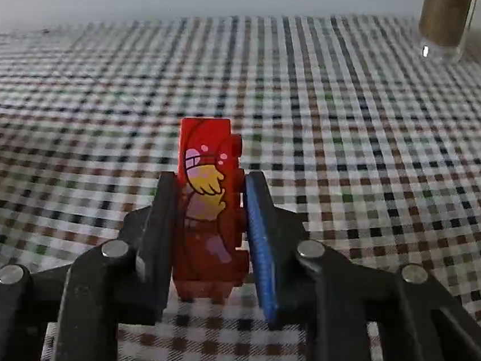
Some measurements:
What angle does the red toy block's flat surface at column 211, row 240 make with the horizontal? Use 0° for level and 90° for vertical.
30 deg
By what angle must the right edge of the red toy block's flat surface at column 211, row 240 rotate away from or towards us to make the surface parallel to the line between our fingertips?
Turn it towards us by 1 deg
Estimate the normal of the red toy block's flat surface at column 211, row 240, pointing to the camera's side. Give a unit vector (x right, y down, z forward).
x=0.10, y=-0.18, z=-0.98
